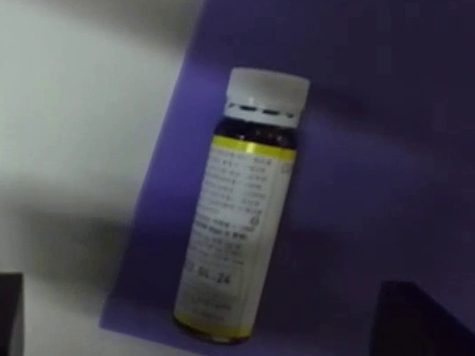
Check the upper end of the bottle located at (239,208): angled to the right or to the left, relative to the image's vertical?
Right.
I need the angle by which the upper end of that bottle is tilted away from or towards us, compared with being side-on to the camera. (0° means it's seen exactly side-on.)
Towards by 7 degrees.
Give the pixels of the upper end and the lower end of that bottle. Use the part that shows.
(270,71) and (210,341)
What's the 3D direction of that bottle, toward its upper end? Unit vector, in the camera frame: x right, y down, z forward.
(0.20, -0.98, -0.08)
